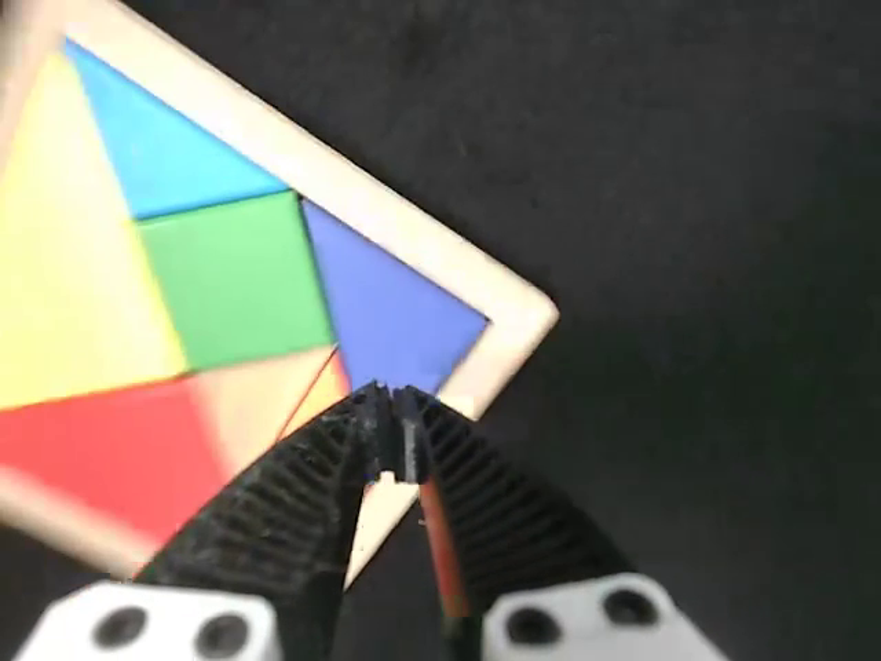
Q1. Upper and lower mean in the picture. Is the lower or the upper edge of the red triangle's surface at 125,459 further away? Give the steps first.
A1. Normal (right, down, forward): [0.03, 0.32, -0.95]
Result: Lower.

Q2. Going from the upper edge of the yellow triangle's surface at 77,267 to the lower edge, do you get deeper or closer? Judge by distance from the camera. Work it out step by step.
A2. Normal (right, down, forward): [0.02, 0.30, -0.95]
Result: Deeper.

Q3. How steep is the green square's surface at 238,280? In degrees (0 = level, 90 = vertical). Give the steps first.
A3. Normal (right, down, forward): [0.01, 0.31, -0.95]
Up: [0.05, 0.31, -0.95]
Result: 2°.

